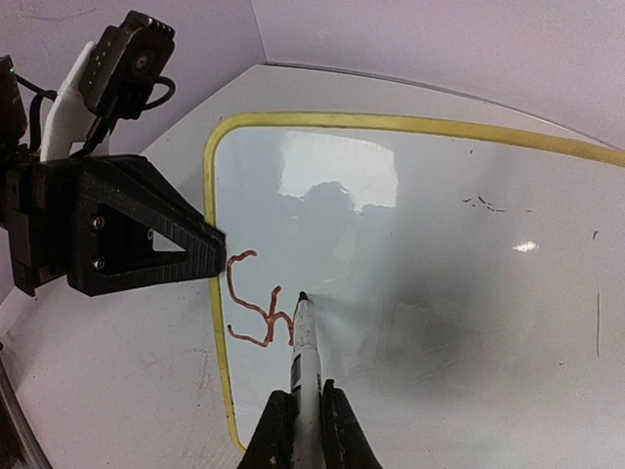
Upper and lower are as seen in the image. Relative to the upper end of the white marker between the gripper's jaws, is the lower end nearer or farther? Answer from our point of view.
nearer
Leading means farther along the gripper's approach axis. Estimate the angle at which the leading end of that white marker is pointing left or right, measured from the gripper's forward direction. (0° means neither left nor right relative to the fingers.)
left by 1°
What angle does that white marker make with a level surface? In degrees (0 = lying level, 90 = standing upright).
33°
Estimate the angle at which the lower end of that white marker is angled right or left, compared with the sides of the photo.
right by 3°
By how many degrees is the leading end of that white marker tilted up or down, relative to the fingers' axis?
down by 9°
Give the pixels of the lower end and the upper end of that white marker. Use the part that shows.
(311, 468) and (303, 292)
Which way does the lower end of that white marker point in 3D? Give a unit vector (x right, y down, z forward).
[0.05, 0.29, -0.96]
